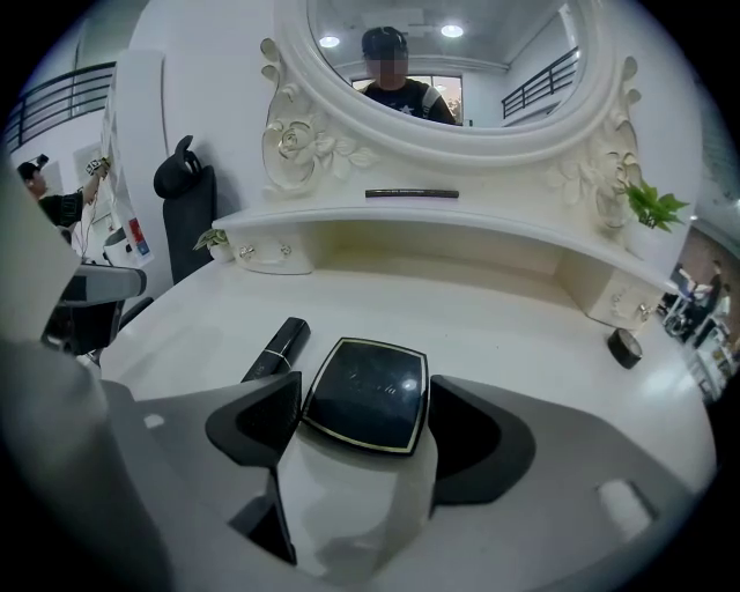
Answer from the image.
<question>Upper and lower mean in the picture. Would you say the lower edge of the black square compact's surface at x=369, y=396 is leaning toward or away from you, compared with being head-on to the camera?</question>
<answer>Toward me.</answer>
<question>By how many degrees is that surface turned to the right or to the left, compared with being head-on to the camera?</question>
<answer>To the left by 3°.</answer>
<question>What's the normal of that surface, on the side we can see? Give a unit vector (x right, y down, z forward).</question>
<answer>[-0.05, -0.78, -0.62]</answer>
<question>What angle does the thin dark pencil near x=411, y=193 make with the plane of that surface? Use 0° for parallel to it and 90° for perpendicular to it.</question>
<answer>1°.</answer>
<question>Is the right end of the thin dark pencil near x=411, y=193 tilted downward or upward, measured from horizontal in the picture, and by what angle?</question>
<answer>Downward by 1°.</answer>
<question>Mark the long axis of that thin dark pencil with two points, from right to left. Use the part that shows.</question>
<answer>x=458, y=196 and x=365, y=193</answer>
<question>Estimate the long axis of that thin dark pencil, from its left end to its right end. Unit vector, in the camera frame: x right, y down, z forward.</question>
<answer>[1.00, -0.03, -0.02]</answer>
